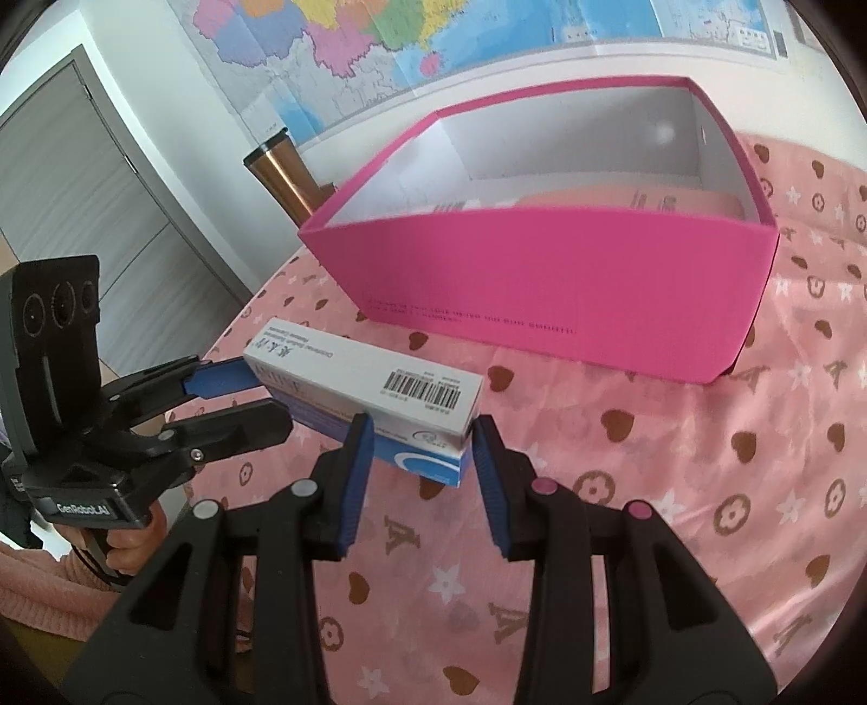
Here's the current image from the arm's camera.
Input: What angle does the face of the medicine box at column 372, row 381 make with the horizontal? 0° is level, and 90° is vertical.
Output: 17 deg
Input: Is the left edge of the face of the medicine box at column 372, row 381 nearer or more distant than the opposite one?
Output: more distant
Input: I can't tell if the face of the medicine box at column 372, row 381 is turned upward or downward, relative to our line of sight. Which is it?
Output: upward
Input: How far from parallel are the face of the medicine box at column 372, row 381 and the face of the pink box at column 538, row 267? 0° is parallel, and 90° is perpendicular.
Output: 80 deg
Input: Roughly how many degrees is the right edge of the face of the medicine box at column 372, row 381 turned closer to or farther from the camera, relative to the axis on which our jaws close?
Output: closer to the camera by 8 deg
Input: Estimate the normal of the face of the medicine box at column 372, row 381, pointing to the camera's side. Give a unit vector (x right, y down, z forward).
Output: (-0.10, -0.62, -0.78)
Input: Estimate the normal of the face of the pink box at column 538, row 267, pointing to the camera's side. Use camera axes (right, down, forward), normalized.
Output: (-0.48, 0.80, -0.36)
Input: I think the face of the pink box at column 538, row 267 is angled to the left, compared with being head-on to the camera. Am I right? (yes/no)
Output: yes
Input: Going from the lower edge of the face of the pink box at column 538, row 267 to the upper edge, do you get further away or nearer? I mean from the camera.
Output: nearer
